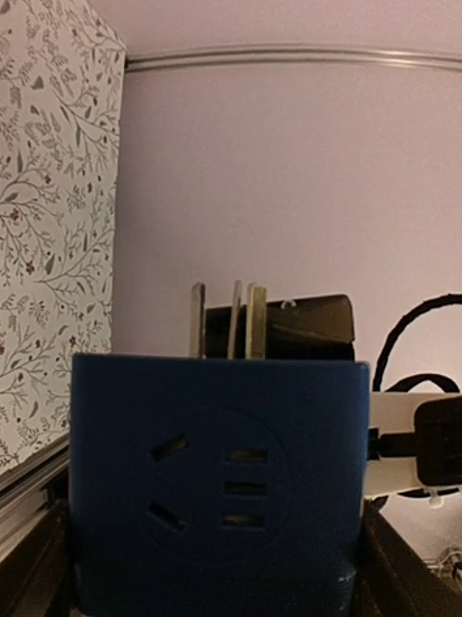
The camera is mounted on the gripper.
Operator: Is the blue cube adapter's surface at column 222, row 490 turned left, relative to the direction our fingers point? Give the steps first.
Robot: Normal (right, down, forward): (-0.08, -0.14, -0.99)
Fingers: (-0.04, -0.44, 0.90)
Result: yes
